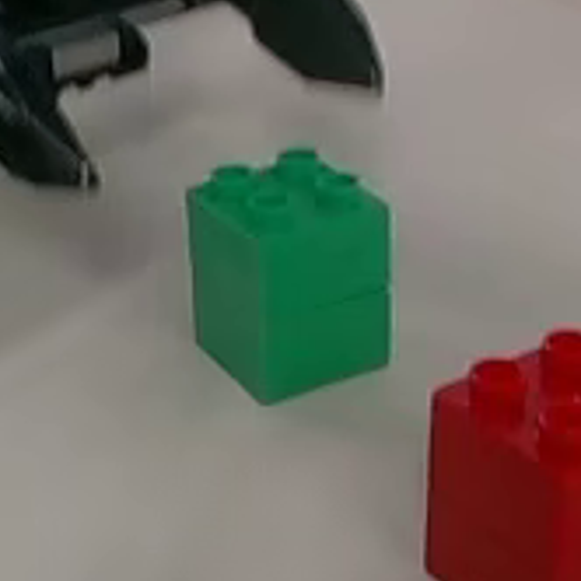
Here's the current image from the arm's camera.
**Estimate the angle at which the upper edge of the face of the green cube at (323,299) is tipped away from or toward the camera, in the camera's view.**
Toward by 25°

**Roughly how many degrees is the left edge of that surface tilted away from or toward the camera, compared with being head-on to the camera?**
Toward by 32°

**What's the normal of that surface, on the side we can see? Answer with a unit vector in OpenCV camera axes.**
(0.47, 0.36, -0.80)

